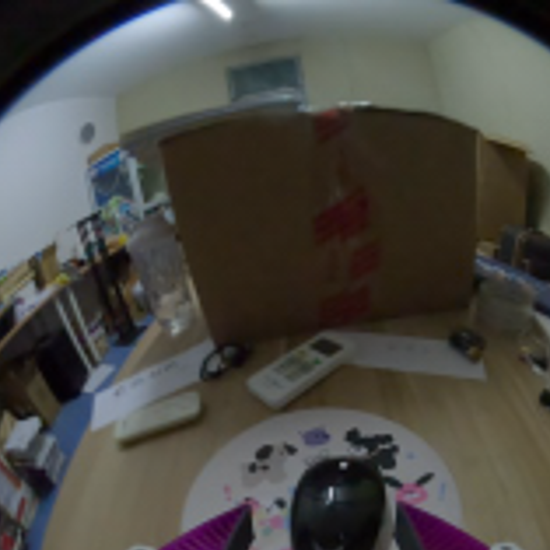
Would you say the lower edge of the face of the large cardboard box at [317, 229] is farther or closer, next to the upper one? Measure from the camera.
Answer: farther
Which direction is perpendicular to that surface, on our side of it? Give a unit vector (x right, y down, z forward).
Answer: (0.05, 0.32, -0.94)
